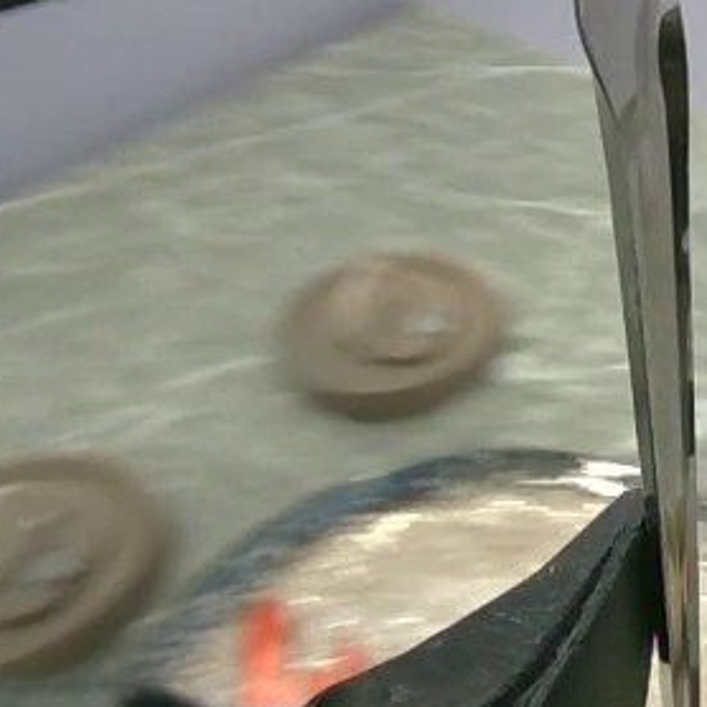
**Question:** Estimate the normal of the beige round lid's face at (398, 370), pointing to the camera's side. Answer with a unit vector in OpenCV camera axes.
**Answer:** x=-0.21, y=-0.69, z=-0.69

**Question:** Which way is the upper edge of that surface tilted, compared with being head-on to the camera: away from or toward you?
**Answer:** away from me

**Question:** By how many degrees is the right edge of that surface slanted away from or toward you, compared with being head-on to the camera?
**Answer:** toward me by 15 deg

